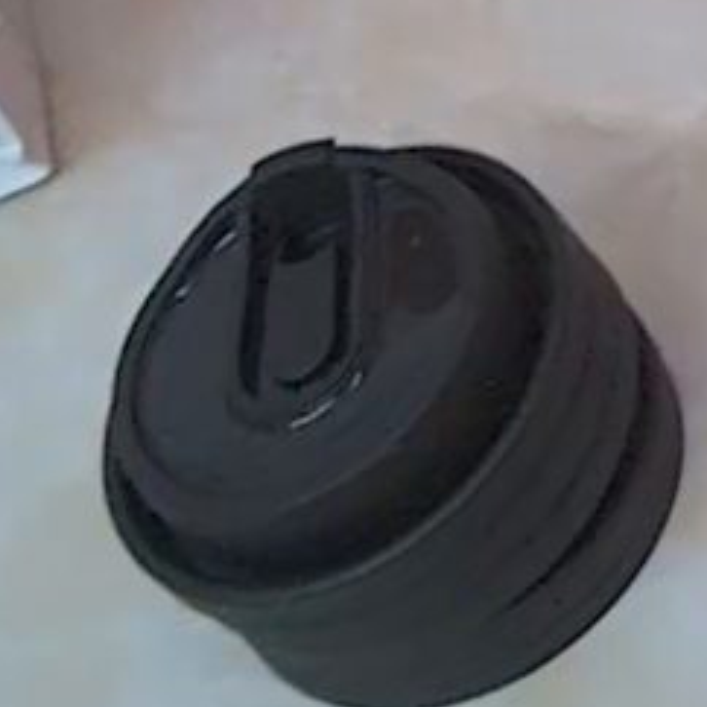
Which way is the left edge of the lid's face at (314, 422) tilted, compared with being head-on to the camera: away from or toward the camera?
Away from the camera
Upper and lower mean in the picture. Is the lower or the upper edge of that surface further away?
The upper edge
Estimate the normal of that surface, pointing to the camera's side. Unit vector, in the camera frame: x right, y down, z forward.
x=-0.49, y=-0.49, z=-0.72
